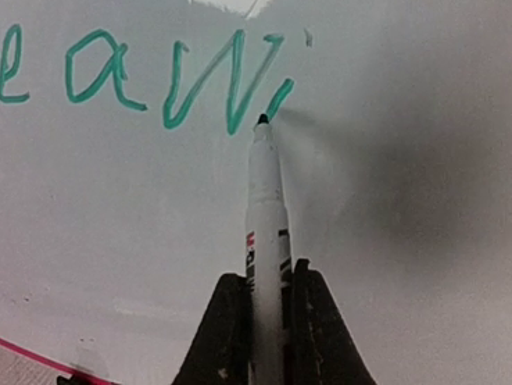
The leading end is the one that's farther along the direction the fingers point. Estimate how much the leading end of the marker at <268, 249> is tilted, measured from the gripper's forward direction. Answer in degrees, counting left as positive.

1

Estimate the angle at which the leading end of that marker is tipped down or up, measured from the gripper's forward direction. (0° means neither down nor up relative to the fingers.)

8 degrees down

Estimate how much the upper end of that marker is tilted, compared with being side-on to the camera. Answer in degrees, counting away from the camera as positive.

53

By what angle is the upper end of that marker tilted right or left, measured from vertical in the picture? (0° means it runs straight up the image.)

2 degrees left

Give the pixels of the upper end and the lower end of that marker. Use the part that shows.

<264, 114> and <271, 384>

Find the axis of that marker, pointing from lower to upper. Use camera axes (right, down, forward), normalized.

x=0.00, y=-0.58, z=0.82

